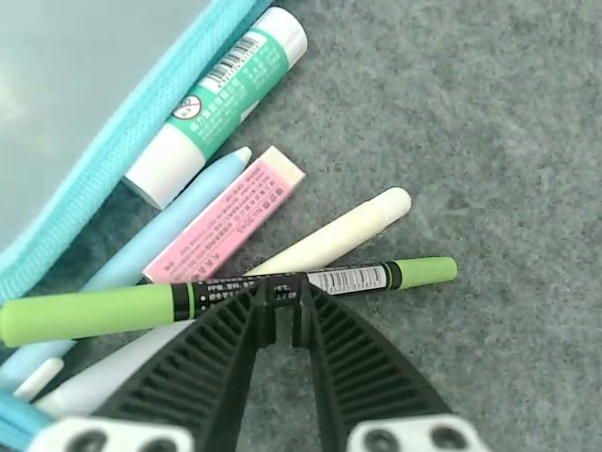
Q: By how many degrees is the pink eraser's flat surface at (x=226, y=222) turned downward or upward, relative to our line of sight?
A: 12° up
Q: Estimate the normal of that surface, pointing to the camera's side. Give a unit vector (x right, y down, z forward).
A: x=0.23, y=-0.19, z=-0.95
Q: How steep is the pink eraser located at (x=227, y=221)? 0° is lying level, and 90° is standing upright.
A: 2°
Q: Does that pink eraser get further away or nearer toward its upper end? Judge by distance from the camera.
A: further away
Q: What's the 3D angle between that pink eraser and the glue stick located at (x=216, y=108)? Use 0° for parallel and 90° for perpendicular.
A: 6°
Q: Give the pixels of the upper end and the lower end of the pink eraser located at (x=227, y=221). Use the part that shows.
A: (x=289, y=157) and (x=160, y=289)
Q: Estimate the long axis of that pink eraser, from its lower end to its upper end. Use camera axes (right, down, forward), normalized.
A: x=0.64, y=-0.71, z=0.29
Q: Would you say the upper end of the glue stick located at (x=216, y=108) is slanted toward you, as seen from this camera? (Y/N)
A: N
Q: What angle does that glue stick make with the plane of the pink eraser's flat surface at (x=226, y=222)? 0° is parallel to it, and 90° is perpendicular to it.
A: 0°
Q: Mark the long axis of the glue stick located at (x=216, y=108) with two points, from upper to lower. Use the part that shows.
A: (x=296, y=18) and (x=139, y=195)
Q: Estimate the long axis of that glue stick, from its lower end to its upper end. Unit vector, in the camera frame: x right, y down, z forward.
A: x=0.56, y=-0.78, z=0.29
